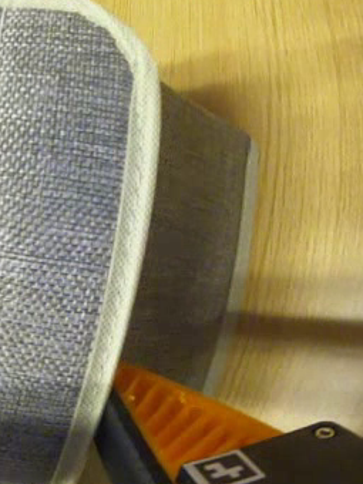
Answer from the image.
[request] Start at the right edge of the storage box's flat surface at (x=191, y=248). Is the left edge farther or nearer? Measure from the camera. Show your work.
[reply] Normal (right, down, forward): x=0.89, y=0.09, z=-0.45
Result: Nearer
